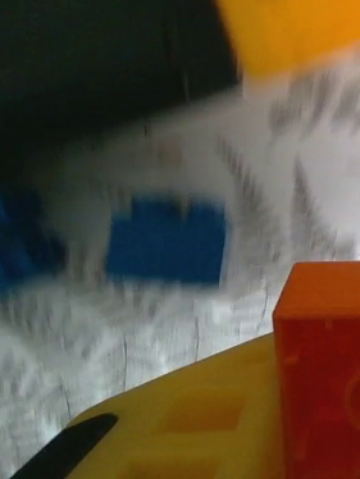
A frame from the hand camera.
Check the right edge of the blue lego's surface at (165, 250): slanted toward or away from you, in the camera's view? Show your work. Normal (right, down, forward): (-0.16, 0.08, -0.98)
Result: toward
